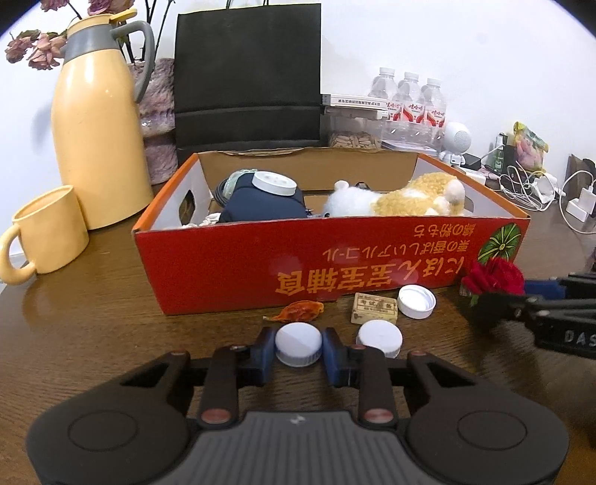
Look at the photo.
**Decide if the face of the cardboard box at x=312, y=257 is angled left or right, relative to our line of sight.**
Right

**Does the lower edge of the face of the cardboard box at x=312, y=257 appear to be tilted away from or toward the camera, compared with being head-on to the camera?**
Away

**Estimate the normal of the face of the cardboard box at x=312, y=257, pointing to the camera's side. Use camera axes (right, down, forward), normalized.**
(0.15, 0.54, -0.83)

